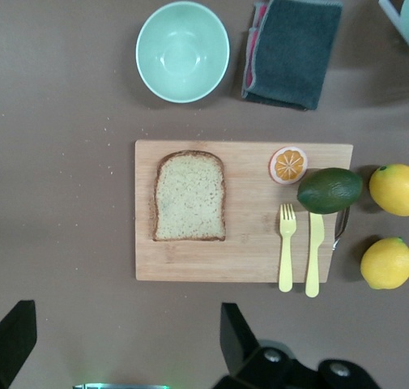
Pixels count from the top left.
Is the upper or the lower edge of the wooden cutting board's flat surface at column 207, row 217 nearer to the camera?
upper
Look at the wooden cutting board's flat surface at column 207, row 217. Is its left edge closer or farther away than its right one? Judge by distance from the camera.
closer
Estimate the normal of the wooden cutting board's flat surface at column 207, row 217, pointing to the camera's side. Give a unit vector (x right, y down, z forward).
x=0.15, y=0.29, z=-0.95
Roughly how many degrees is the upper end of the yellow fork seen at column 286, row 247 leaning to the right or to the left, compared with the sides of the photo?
3° right
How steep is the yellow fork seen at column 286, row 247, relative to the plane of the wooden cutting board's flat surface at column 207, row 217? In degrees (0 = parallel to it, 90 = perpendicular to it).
2°
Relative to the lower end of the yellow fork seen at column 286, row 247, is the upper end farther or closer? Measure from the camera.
closer
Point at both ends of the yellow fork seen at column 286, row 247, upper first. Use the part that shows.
column 288, row 203 and column 284, row 292
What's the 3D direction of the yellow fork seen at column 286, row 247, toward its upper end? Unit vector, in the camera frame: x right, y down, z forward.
x=-0.04, y=-0.94, z=-0.33
